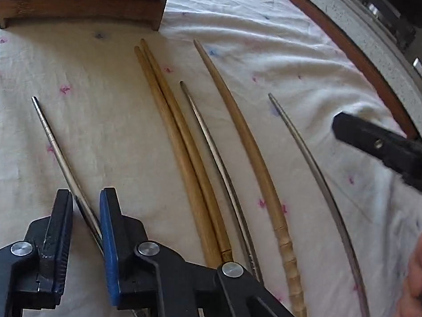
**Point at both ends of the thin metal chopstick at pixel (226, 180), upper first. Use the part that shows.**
(181, 81) and (258, 283)

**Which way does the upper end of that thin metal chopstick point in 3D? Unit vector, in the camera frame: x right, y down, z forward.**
[-0.37, -0.86, 0.35]

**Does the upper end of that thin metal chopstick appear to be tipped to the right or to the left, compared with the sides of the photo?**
Left

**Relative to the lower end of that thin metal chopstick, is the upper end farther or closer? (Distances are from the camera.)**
Farther

